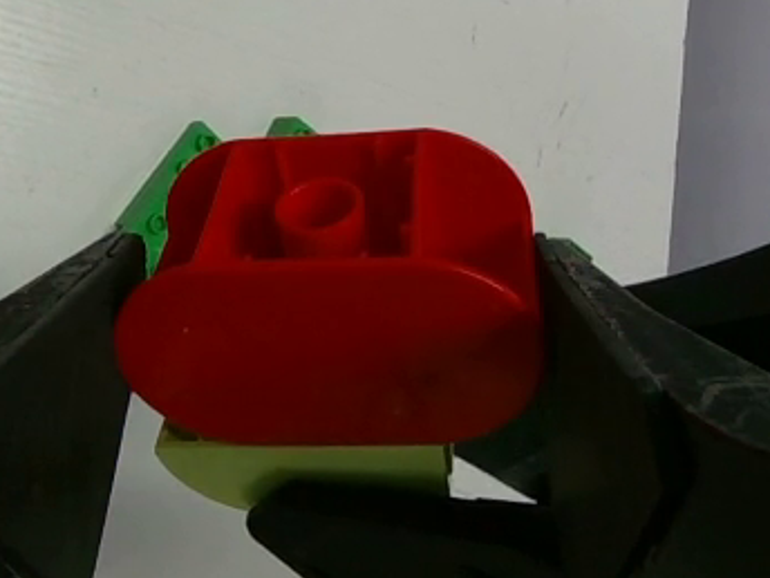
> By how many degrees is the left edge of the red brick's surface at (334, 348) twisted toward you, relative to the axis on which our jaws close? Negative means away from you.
-3
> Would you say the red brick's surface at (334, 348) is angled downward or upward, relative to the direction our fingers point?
up
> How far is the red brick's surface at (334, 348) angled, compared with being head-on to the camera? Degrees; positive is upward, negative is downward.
-43
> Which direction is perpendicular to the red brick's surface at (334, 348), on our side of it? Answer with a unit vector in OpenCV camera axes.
(-0.05, 0.63, -0.77)
